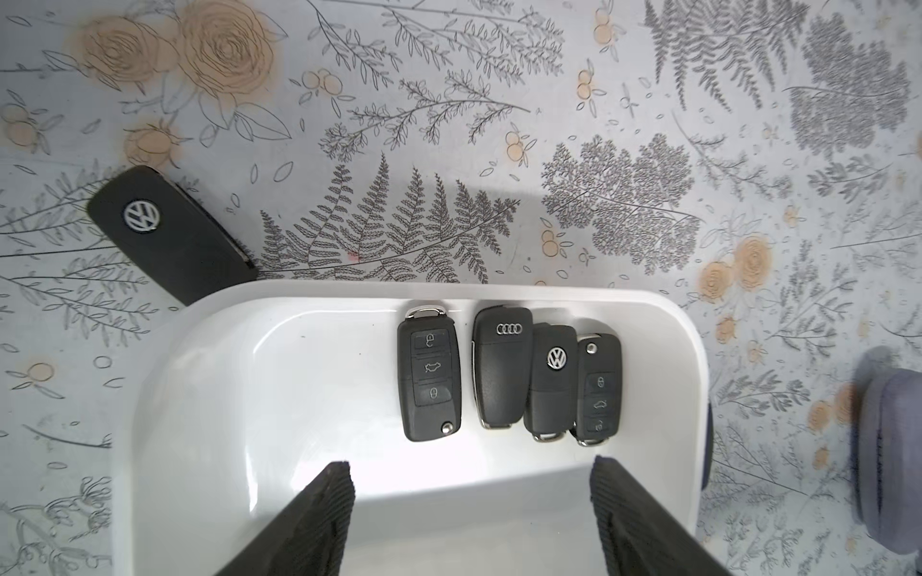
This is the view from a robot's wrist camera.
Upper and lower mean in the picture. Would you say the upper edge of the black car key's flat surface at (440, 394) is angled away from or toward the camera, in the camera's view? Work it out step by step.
Normal (right, down, forward): x=0.29, y=0.09, z=-0.95
Result: toward

